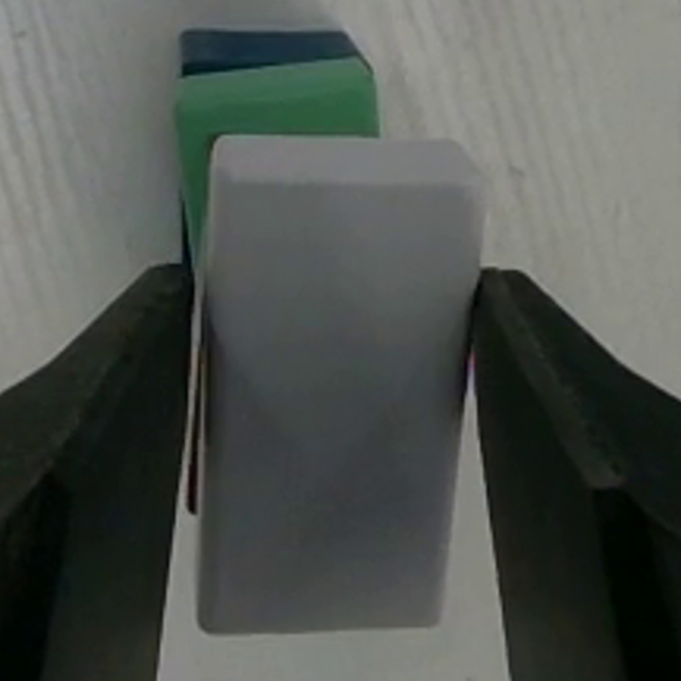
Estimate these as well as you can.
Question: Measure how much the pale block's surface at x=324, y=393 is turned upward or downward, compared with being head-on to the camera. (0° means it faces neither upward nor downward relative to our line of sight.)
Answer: 25° downward.

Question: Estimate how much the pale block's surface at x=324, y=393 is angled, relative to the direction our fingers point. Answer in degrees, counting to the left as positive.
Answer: -12

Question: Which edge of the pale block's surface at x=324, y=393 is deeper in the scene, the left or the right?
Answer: The right edge.

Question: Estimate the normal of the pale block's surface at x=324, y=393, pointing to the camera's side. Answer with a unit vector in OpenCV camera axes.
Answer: (0.15, 0.37, -0.91)

